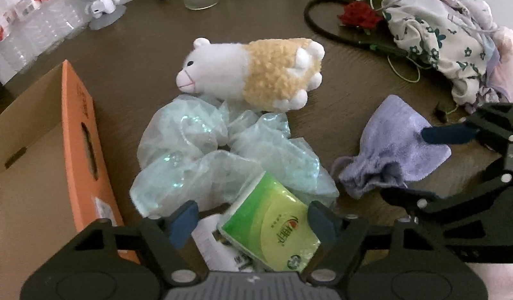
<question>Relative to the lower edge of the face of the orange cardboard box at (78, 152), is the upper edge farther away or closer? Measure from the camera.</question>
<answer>farther away</answer>
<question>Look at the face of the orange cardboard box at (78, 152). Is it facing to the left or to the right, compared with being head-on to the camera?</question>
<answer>right</answer>
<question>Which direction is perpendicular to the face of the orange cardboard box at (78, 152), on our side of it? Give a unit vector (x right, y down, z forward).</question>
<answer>(0.85, -0.46, 0.28)</answer>
